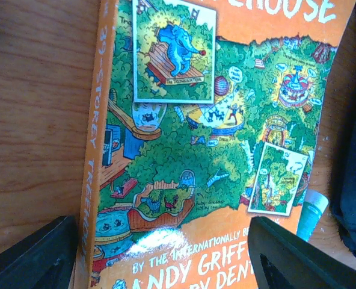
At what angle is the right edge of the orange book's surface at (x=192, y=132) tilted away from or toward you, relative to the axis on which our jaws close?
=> away by 28°
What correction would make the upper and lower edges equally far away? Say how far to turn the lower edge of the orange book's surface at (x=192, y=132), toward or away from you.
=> turn it toward me by 6°
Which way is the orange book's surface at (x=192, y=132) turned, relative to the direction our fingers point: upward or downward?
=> up
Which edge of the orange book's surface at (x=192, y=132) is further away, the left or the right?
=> right
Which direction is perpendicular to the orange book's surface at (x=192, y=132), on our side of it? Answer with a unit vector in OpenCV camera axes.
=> x=0.52, y=0.13, z=-0.84
